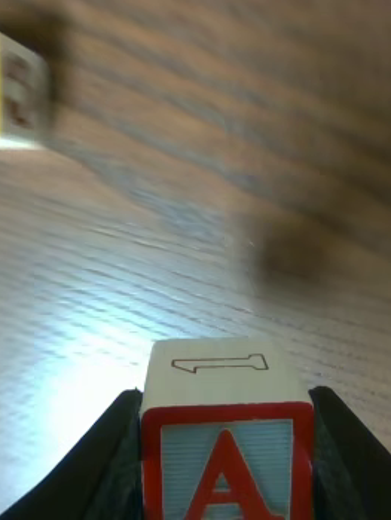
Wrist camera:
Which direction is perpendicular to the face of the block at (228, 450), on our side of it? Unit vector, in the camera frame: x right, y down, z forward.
[-0.01, 0.05, -1.00]
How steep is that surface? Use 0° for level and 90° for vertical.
10 degrees
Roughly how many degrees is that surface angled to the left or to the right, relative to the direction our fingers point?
right by 3 degrees
